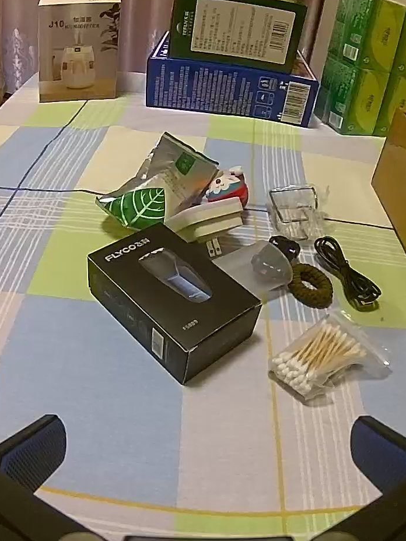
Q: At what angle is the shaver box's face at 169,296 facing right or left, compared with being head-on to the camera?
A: Right by 4°
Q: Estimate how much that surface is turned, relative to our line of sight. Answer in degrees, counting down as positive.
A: -44
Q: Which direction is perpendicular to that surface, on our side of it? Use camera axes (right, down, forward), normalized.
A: x=0.11, y=-0.73, z=-0.67
